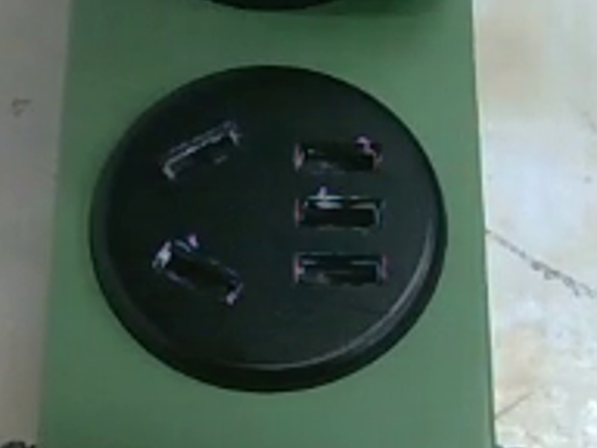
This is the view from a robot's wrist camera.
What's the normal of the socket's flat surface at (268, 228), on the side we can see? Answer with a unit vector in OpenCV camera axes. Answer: [0.04, -0.41, -0.91]
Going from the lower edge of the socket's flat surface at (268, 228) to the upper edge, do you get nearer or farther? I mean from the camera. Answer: Farther
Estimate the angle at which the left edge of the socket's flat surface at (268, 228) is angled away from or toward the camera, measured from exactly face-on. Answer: Toward by 1°
